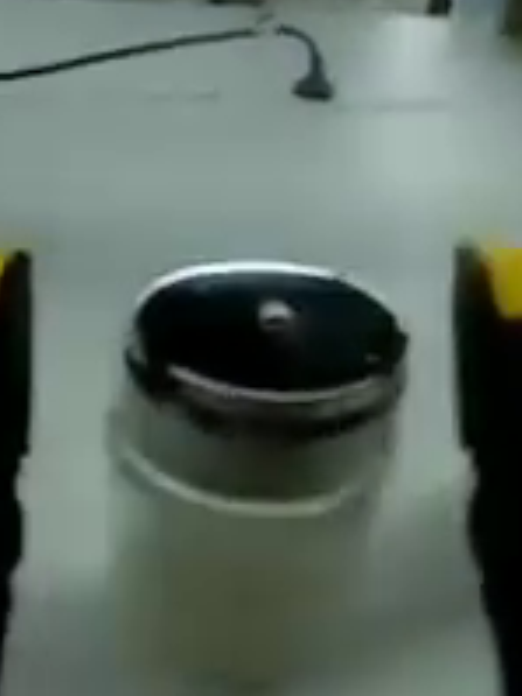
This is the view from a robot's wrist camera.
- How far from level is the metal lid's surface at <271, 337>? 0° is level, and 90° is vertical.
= 7°
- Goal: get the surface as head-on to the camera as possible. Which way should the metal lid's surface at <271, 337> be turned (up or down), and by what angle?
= turn it 51° down
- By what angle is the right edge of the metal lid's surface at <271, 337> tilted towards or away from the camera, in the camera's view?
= 8° away
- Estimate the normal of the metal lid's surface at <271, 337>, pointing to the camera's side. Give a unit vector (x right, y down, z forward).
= (0.08, -0.77, -0.64)
